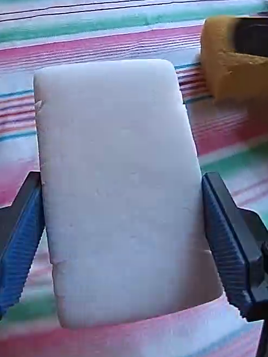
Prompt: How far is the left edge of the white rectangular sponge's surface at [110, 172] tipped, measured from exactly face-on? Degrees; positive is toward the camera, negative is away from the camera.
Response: 4

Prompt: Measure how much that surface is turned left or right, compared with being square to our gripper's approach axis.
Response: right by 7 degrees

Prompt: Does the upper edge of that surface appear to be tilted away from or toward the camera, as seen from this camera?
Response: away

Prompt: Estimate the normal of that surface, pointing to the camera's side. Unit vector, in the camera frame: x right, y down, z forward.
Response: [0.13, -0.20, -0.97]

